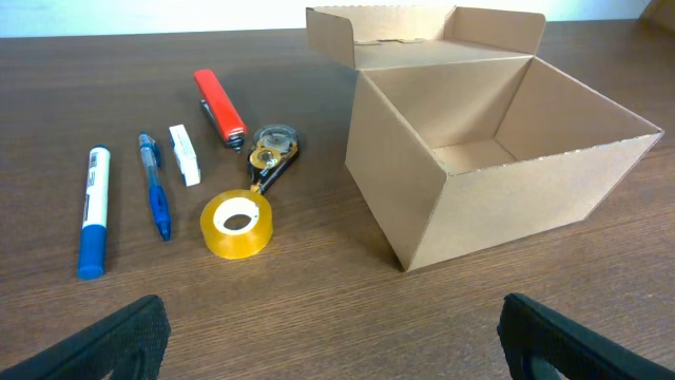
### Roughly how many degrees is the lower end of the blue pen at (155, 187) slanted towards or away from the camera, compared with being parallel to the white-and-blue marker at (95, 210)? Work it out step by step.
Ends: lower (165, 240); upper (145, 132)
Axis, upper to lower (right, down, forward): (0.45, 0.66, -0.61)
Other ends: lower (90, 278); upper (101, 145)
Other axis, upper to lower: (0.37, 0.71, -0.61)
Result: 3 deg towards the camera

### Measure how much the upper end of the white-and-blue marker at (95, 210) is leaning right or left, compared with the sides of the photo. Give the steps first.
Ends: upper (101, 145); lower (90, 278)
Result: 5 deg right

